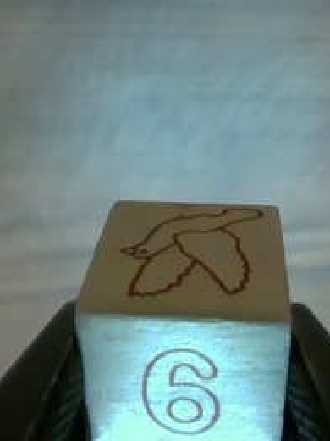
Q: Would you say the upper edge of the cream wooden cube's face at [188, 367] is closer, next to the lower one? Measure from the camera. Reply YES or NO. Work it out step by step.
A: Normal (right, down, forward): (-0.10, 0.51, -0.86)
Result: YES
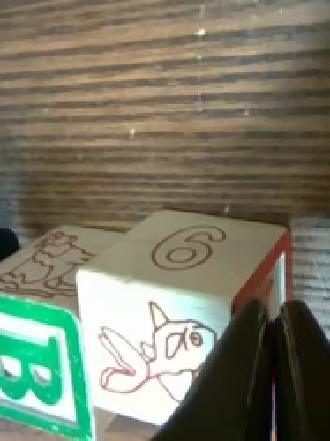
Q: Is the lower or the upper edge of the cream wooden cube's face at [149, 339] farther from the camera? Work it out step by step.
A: Normal (right, down, forward): (-0.48, 0.38, -0.79)
Result: The lower edge
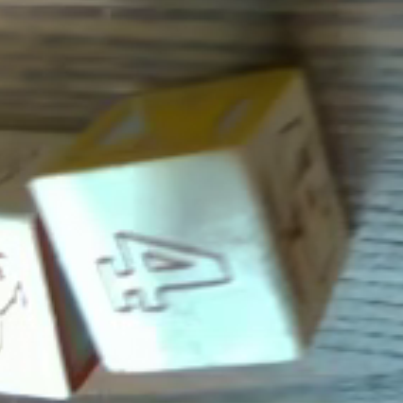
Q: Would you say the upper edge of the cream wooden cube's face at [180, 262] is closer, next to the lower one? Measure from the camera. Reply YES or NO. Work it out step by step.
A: Normal (right, down, forward): (-0.32, 0.41, -0.86)
Result: YES
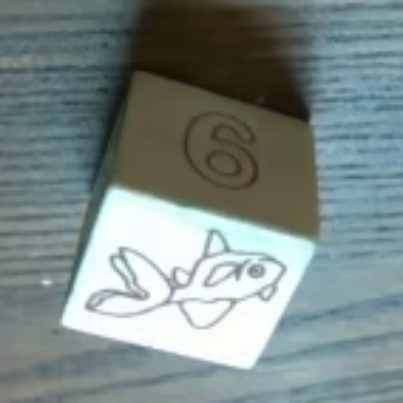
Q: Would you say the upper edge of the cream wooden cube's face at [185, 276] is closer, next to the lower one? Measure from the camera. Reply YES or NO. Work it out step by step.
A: Normal (right, down, forward): (-0.01, 0.65, -0.76)
Result: YES
